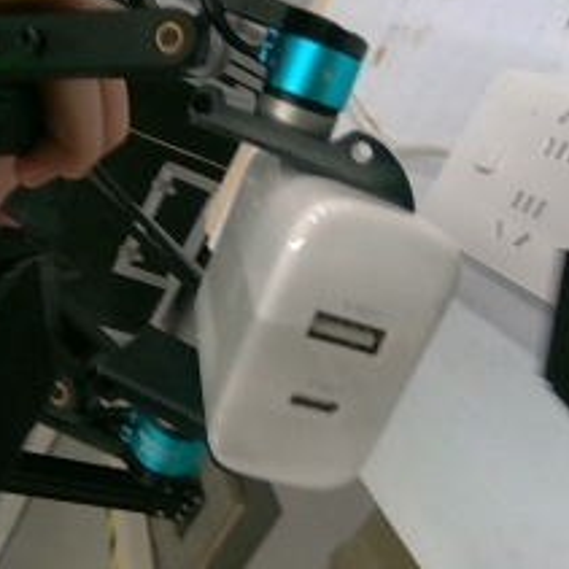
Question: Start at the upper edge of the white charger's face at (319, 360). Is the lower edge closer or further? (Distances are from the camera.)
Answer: Further

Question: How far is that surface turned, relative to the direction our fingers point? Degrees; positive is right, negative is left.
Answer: 1

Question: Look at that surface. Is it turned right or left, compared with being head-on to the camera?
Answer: Right

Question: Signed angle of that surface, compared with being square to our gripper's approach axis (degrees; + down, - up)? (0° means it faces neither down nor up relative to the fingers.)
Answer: 1

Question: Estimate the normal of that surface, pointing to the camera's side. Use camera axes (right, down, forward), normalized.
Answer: (0.10, 0.39, -0.92)

